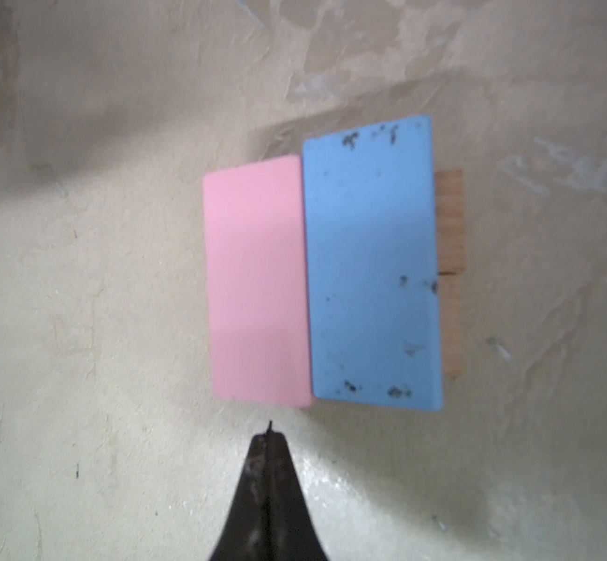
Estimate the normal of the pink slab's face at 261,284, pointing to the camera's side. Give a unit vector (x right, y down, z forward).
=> x=-0.28, y=0.04, z=-0.96
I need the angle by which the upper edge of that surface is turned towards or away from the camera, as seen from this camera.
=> towards by 3°
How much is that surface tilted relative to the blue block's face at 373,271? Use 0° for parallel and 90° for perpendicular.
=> 1°
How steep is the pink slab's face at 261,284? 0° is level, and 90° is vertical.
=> 0°
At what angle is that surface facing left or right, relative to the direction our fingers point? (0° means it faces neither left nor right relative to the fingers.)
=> left by 25°
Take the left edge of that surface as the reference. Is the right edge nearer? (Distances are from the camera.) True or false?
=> true
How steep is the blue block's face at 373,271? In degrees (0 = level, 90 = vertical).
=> 0°
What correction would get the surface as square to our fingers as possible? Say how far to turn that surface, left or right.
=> turn it right by 26°
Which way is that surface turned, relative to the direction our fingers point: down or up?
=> up
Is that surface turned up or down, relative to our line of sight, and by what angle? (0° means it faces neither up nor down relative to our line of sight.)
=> down by 1°
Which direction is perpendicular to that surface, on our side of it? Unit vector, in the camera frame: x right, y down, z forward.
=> x=-0.29, y=0.04, z=-0.96
